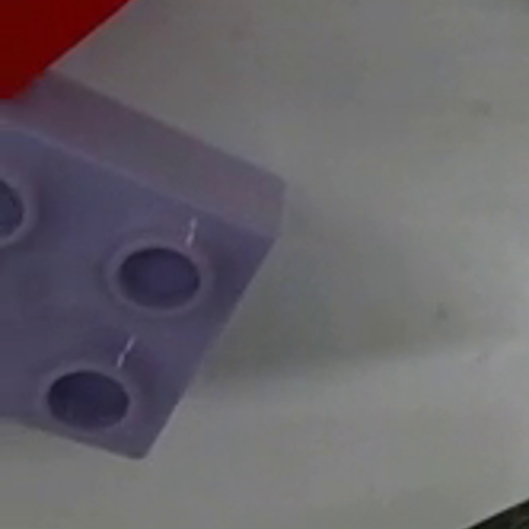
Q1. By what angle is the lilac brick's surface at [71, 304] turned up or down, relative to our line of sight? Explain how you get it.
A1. Normal (right, down, forward): x=-0.04, y=0.36, z=-0.93
Result: 23° down

